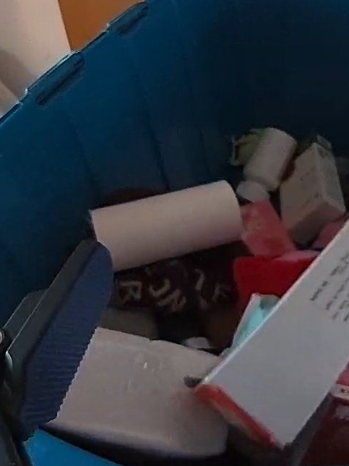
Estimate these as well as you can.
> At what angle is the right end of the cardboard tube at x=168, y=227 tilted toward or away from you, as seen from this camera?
8° away
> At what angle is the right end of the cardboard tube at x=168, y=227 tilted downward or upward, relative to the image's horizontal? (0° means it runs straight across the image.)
16° up
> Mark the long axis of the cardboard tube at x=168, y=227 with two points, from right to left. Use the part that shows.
x=239, y=206 and x=97, y=246
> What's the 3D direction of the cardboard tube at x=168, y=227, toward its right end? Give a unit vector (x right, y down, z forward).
(0.95, -0.28, 0.15)
